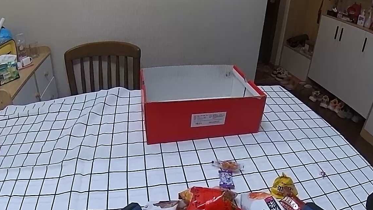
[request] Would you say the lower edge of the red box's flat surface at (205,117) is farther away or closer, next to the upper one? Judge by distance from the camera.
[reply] Farther away.
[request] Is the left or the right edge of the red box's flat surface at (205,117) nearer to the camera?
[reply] The left edge.
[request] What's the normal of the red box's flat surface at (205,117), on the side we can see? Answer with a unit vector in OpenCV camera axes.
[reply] [0.20, 0.53, -0.82]
